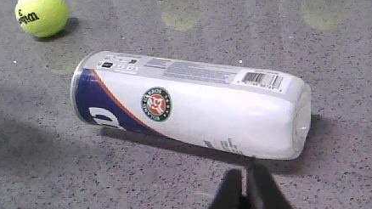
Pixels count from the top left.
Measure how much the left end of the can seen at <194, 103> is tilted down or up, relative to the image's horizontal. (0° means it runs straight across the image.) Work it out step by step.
Ends: left <71, 82>; right <310, 123>
Result: up by 10°
